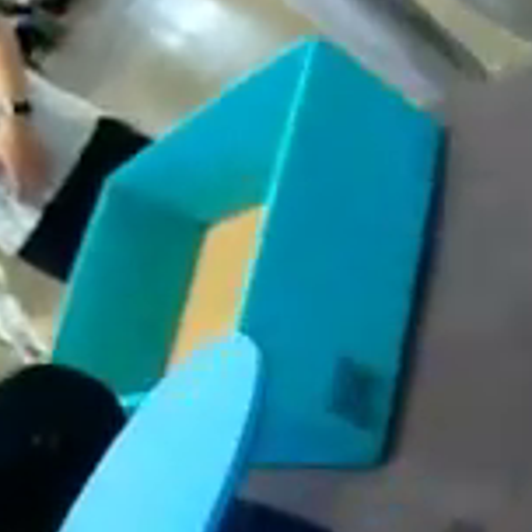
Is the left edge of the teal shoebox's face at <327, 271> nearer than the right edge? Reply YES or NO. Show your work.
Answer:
Normal (right, down, forward): (0.60, -0.22, -0.77)
Result: YES
